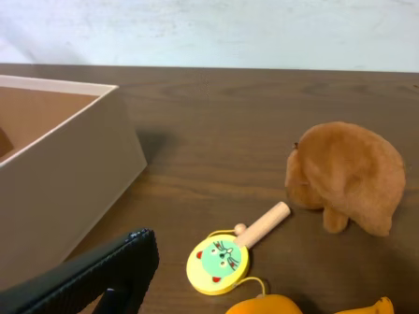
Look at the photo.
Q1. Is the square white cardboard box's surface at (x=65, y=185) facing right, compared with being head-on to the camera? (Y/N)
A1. Y

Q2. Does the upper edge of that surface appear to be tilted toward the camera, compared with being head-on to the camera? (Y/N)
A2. Y

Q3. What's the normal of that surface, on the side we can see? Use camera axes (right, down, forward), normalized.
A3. (0.91, 0.14, -0.38)

